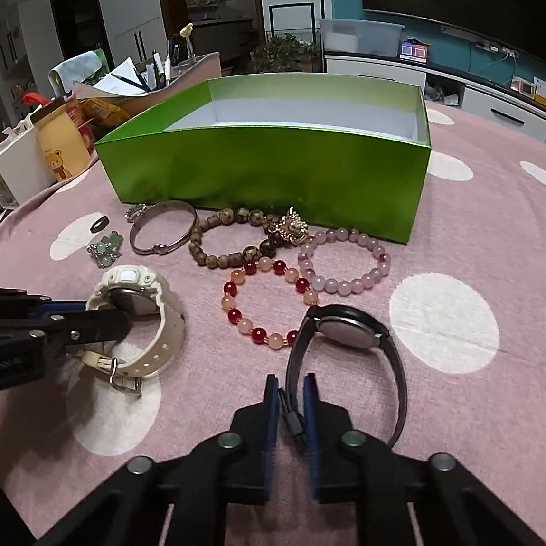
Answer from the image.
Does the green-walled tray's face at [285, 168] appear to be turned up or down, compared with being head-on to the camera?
Down
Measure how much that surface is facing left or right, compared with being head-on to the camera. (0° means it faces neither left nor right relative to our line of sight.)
Left by 23 deg
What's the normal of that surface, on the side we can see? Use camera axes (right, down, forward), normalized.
x=-0.37, y=0.73, z=-0.58
